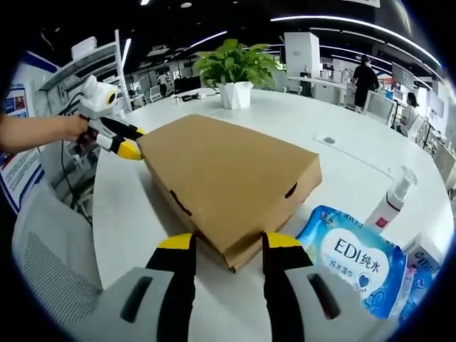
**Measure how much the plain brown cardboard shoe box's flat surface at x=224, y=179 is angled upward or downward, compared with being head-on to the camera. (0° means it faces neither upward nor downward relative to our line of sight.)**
Up by 47°.

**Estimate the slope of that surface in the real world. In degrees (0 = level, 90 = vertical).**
2°.

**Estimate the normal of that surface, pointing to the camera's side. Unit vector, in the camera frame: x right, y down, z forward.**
(-0.14, -0.76, -0.63)

